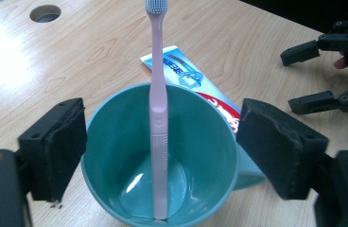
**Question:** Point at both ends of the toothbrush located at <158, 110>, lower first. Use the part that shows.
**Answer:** <159, 219> and <157, 0>

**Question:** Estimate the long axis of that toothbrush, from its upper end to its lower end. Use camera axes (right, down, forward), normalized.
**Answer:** [-0.02, 0.93, 0.36]

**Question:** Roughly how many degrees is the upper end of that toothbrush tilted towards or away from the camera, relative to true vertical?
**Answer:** 37 degrees away

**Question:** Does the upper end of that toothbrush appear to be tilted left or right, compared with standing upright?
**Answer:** left

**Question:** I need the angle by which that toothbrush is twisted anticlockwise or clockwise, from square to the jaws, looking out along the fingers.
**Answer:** 2 degrees anticlockwise

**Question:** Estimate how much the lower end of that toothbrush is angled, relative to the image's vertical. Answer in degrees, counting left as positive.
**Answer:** -1

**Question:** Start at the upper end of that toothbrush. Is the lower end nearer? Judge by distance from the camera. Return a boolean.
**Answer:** false

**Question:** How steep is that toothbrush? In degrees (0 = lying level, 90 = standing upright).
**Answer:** 52 degrees

